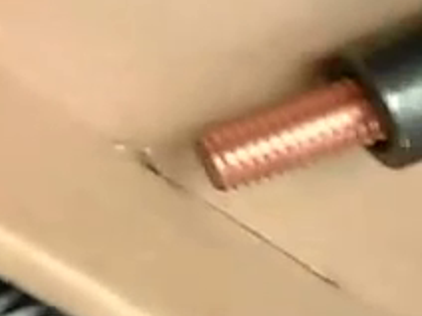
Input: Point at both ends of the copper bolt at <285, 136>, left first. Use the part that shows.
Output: <205, 169> and <370, 101>
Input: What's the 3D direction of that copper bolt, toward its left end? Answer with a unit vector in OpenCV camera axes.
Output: x=-0.90, y=0.42, z=-0.07
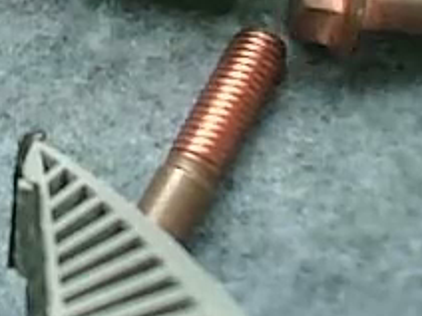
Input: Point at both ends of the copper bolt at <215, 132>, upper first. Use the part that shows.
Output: <269, 31> and <163, 230>
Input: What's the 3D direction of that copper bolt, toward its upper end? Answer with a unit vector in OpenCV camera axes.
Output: x=0.44, y=-0.85, z=0.30
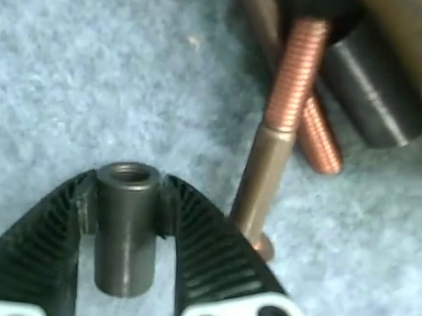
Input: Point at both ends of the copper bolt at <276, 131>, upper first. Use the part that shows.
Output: <317, 19> and <237, 241>
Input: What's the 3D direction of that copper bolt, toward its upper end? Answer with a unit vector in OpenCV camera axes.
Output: x=0.28, y=-0.88, z=-0.37
